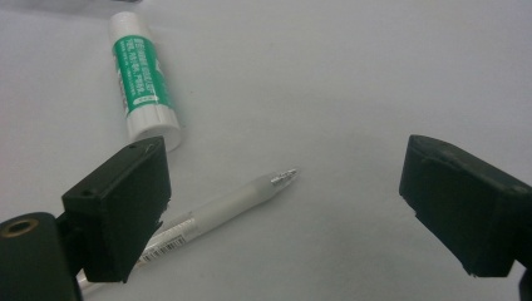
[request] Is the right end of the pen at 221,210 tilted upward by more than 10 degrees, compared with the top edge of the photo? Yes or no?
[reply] yes
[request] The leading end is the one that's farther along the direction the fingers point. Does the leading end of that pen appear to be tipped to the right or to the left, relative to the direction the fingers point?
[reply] to the right
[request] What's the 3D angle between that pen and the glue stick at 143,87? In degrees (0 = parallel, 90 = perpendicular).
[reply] 86 degrees
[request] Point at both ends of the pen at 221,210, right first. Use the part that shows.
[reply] 298,170 and 131,257
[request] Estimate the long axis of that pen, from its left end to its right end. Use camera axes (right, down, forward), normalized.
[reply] [0.88, -0.44, 0.18]
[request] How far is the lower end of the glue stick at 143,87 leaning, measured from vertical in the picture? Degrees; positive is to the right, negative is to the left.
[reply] 17
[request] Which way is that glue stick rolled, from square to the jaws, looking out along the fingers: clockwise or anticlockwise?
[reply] anticlockwise
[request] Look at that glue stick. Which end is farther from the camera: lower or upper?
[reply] the upper end
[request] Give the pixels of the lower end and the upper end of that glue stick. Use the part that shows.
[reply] 164,152 and 120,12
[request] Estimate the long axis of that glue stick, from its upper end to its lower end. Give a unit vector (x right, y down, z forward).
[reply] [0.41, 0.82, -0.41]
